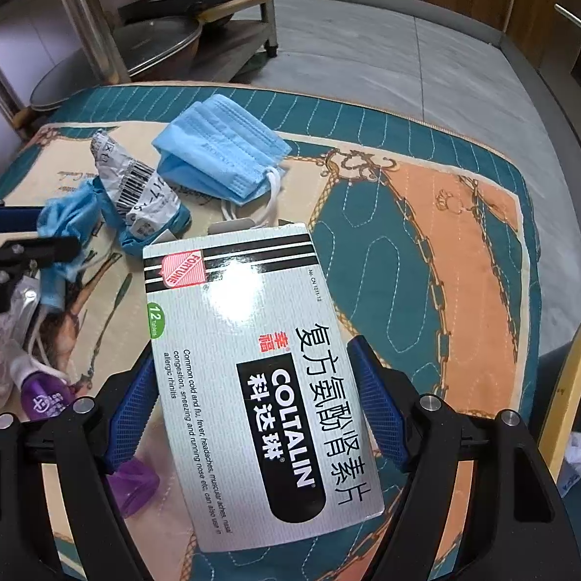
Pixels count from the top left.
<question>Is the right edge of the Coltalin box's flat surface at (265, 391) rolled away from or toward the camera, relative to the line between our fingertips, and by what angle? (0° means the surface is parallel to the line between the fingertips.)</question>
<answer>Away by 2°</answer>
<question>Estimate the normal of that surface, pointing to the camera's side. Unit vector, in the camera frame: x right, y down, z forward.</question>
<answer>[0.13, -0.37, -0.92]</answer>
